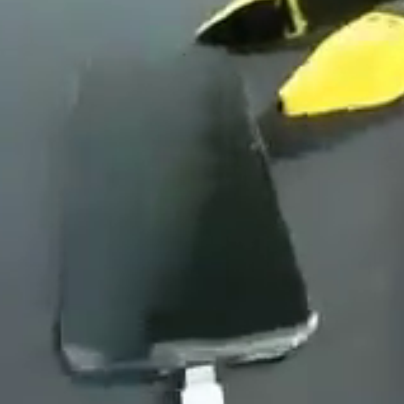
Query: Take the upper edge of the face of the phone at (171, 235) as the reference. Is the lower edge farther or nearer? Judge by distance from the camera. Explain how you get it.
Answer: Normal (right, down, forward): (-0.06, -0.71, -0.70)
Result: nearer
